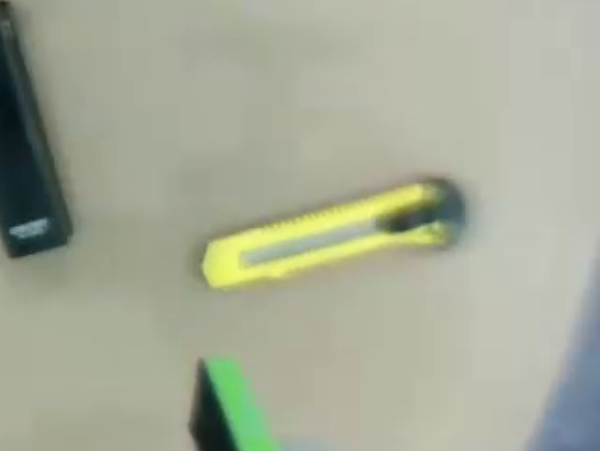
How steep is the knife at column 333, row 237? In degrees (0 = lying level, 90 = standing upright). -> 0 degrees
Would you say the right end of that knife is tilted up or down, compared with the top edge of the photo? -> up
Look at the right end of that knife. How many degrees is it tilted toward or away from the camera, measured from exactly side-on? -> away by 18 degrees
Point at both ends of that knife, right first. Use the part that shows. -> column 466, row 202 and column 200, row 267
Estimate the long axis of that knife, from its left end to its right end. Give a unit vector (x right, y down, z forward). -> (0.94, -0.21, 0.25)
